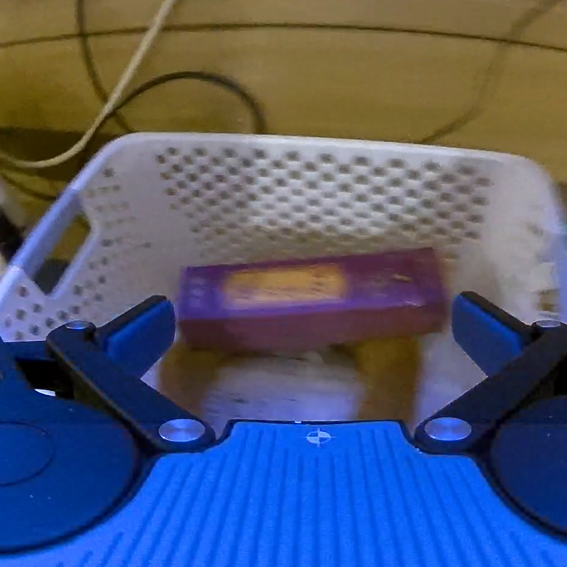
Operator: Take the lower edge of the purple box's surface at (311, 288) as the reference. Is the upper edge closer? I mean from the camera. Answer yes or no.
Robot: no
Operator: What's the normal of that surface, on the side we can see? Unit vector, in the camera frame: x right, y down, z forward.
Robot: x=-0.15, y=-0.48, z=-0.86
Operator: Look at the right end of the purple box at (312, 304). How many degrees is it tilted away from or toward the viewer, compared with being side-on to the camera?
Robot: toward the viewer by 5 degrees
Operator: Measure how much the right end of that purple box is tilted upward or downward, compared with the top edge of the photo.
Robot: upward by 5 degrees
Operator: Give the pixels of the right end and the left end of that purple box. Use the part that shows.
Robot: (446, 290) and (177, 312)
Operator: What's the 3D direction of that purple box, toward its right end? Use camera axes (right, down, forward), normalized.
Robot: x=0.99, y=-0.08, z=-0.14
